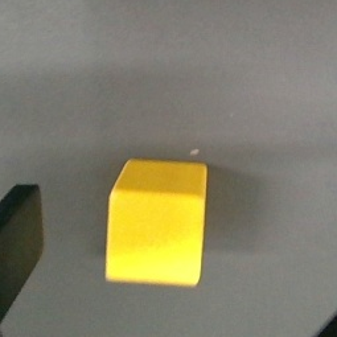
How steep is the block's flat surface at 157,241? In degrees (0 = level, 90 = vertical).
3°.
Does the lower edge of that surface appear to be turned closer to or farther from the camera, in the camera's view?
Farther.
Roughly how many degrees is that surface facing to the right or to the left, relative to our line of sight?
4° left.
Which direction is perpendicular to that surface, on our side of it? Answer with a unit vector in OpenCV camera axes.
(-0.05, 0.33, -0.94)
